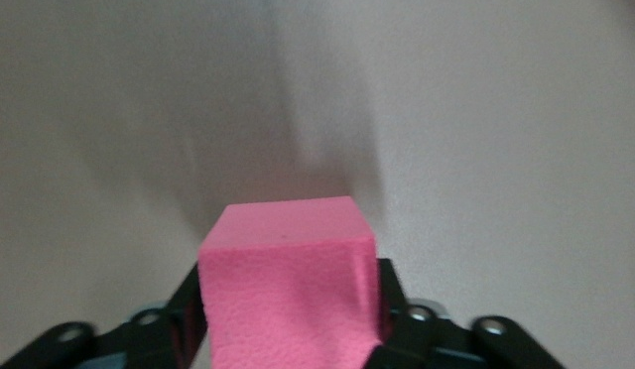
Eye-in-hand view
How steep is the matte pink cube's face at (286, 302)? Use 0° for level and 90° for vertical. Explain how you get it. Normal (right, down, forward): x=0.07, y=0.19, z=-0.98
Up: x=0.07, y=0.20, z=-0.98
Result: 1°
